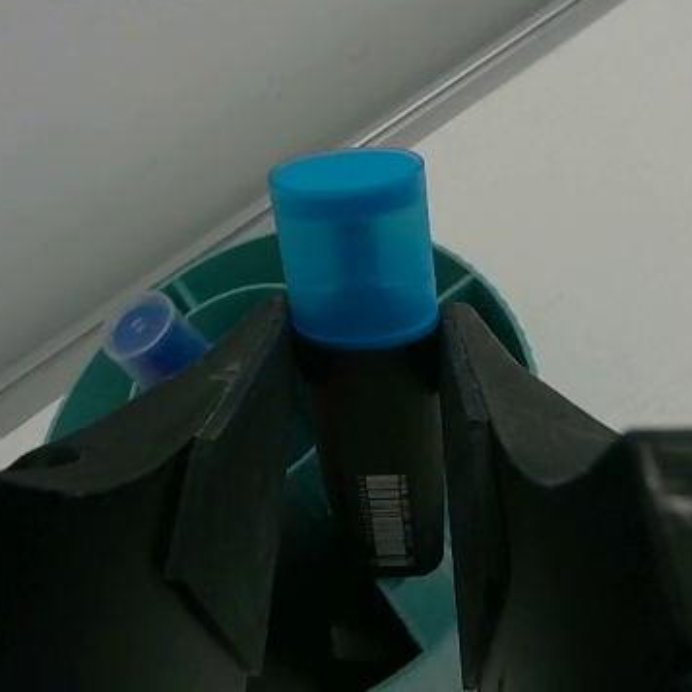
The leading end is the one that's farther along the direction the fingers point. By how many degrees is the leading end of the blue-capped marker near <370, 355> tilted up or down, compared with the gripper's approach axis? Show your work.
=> Ends: upper <351, 149>; lower <391, 577>
Axis, lower to upper (right, down, forward): [-0.10, -0.84, -0.53]
Fingers: [0.04, -0.86, 0.52]
Result: 64 degrees up
